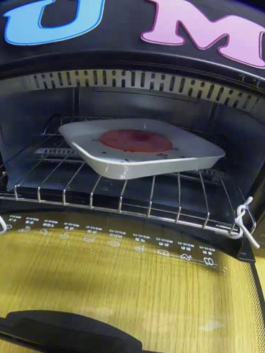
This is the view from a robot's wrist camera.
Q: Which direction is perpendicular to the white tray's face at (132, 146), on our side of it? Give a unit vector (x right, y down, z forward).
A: x=0.13, y=-0.83, z=-0.54
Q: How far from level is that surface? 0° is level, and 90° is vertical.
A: 2 degrees
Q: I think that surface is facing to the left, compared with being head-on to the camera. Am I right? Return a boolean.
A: false
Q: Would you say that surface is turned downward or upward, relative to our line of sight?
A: up
